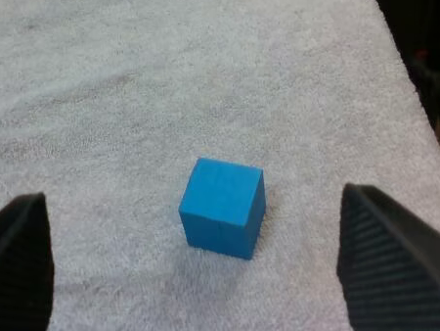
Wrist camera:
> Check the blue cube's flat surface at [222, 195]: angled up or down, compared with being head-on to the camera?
Up
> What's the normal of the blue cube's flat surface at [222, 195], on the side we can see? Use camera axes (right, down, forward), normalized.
(-0.12, -0.62, -0.77)
